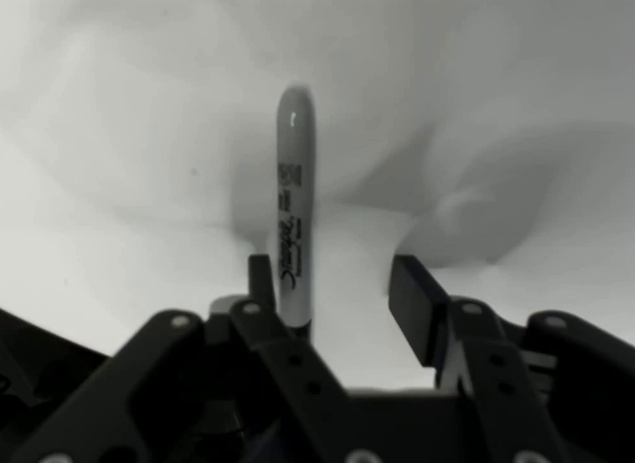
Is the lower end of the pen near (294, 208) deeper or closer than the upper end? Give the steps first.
Ends: lower (293, 327); upper (295, 86)
Axis, upper to lower (right, down, forward): [-0.03, 0.89, 0.45]
Result: deeper
